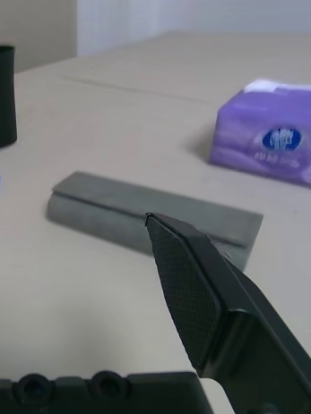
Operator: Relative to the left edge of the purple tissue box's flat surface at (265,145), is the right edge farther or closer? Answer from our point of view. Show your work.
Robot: Normal (right, down, forward): x=-0.46, y=0.45, z=-0.77
Result: Closer
